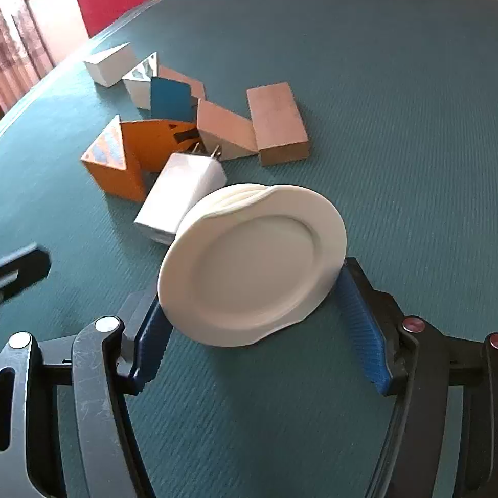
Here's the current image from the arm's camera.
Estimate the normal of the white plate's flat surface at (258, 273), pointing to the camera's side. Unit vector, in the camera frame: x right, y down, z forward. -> [0.33, 0.47, -0.82]
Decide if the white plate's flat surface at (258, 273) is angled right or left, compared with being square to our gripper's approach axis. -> Right.
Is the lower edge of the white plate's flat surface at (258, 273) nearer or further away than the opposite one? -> Further away.
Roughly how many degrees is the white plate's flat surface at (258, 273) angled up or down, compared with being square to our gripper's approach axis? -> 3° down.
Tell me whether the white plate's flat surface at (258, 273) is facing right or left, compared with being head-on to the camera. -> Right.
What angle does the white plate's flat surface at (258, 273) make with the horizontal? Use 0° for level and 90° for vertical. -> 65°.
